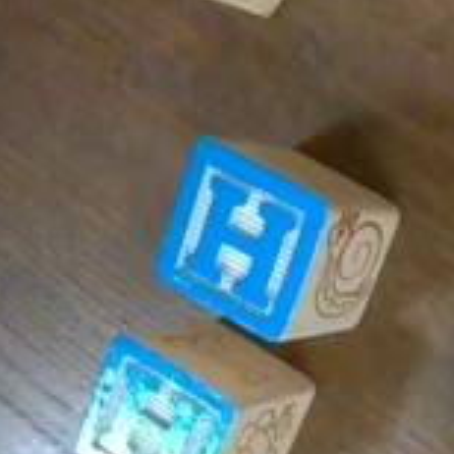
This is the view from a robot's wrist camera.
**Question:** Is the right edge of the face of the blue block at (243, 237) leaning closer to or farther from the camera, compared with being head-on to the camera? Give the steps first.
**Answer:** Normal (right, down, forward): [-0.59, 0.00, -0.81]
Result: Closer to the camera.

